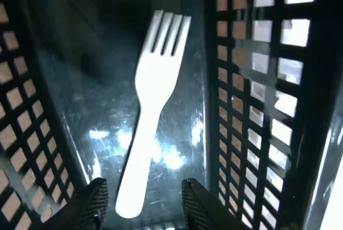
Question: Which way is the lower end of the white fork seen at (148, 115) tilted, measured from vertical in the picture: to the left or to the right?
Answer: To the left.

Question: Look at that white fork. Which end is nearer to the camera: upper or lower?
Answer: The upper end.

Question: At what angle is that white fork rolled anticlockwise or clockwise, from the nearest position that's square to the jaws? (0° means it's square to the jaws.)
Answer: 9 degrees clockwise.

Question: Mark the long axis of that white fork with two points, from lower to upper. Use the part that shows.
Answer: (128, 218) and (168, 12)

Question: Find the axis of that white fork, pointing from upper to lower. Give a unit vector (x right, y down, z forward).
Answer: x=-0.22, y=0.90, z=0.39

